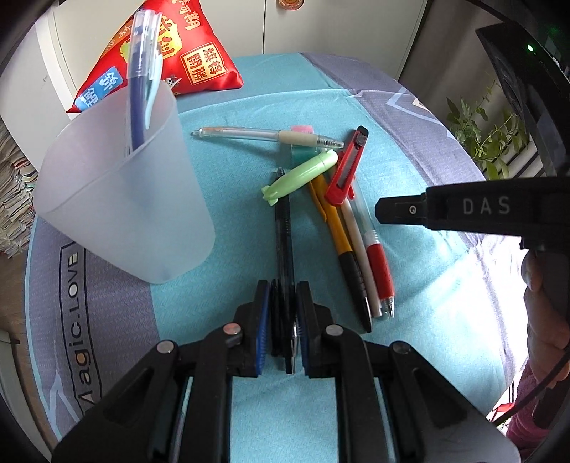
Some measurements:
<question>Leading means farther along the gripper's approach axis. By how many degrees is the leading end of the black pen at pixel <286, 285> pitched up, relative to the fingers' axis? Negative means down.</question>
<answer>47</answer>
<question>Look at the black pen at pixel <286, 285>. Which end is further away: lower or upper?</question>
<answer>upper</answer>
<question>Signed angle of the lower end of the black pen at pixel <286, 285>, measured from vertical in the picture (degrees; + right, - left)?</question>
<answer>3</answer>
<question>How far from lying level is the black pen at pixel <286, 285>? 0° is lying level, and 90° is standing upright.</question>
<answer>3 deg</answer>
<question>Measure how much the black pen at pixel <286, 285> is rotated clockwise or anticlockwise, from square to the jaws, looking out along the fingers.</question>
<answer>3 deg anticlockwise</answer>
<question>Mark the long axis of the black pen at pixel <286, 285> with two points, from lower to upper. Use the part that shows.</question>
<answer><290, 373> and <282, 195></answer>
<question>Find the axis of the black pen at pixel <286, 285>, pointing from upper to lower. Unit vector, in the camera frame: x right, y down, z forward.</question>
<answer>x=0.04, y=0.88, z=-0.47</answer>
